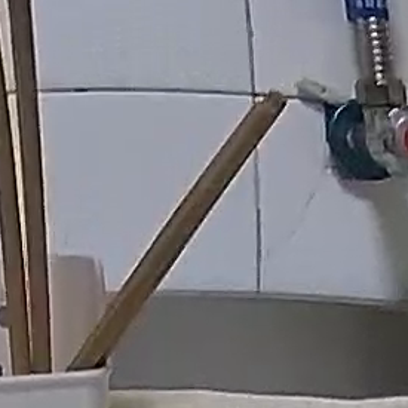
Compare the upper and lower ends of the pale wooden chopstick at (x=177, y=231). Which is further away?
lower
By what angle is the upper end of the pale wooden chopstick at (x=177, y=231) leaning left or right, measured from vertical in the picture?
right by 35°
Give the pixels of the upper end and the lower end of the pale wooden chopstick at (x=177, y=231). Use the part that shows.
(x=279, y=91) and (x=76, y=376)
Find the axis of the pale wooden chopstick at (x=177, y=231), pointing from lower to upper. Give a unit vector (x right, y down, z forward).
x=0.55, y=-0.78, z=-0.29
